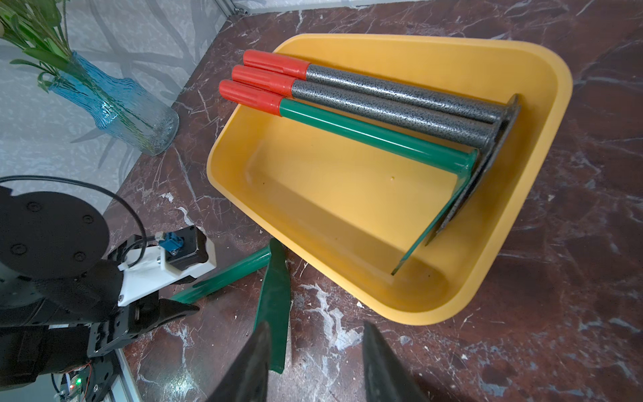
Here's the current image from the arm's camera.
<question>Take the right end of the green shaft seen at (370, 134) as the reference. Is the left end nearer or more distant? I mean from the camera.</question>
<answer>more distant</answer>
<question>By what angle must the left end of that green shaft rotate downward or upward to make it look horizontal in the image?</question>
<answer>turn it 17 degrees downward</answer>
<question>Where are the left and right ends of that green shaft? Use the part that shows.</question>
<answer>(279, 106) and (472, 166)</answer>
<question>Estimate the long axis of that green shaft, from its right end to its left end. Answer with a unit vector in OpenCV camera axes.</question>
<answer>[-0.87, -0.37, 0.32]</answer>
